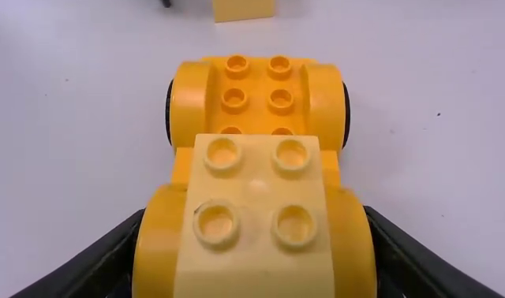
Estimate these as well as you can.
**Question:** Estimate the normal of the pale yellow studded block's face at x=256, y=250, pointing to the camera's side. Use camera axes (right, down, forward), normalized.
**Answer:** (0.01, -0.49, -0.87)

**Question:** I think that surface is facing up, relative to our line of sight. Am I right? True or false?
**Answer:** True.

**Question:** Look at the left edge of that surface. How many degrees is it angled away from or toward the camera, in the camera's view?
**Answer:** Toward by 1°.

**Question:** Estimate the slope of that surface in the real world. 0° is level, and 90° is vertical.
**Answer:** 2°.

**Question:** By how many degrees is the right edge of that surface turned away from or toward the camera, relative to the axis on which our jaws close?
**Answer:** Away by 1°.

